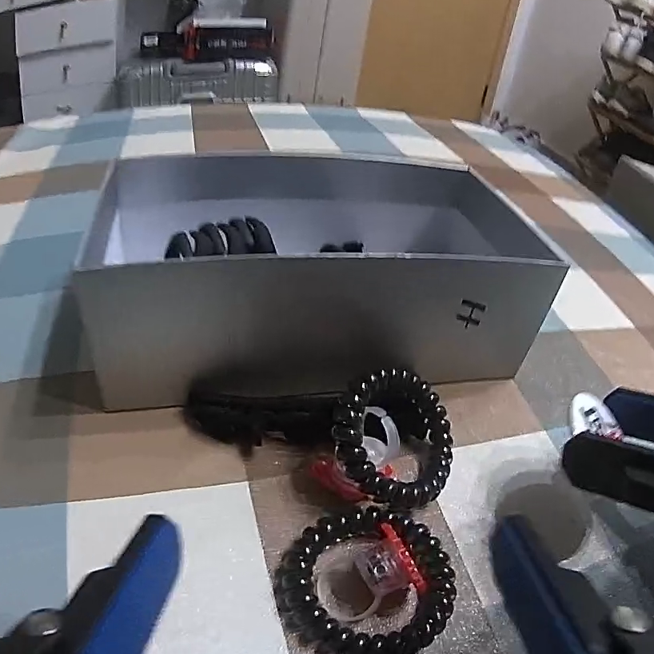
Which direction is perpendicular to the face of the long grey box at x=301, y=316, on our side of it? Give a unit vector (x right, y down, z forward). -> (0.23, 0.63, -0.74)
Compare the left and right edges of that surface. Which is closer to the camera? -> Left.
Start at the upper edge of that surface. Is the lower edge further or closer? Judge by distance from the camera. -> Further.
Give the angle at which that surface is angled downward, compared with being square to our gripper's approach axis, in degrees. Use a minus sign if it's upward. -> 33
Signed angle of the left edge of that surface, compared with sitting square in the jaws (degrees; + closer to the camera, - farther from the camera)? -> 14
